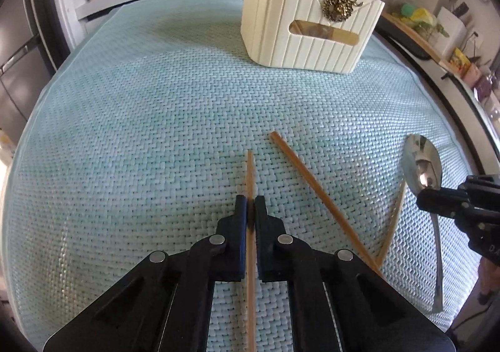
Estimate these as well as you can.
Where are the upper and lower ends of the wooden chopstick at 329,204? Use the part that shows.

272,131 and 380,277

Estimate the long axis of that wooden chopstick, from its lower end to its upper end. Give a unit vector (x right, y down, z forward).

x=-0.54, y=-0.78, z=0.31

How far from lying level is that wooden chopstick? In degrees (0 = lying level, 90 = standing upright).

2 deg

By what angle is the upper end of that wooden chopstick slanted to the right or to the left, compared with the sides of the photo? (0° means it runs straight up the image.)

To the left by 37 deg

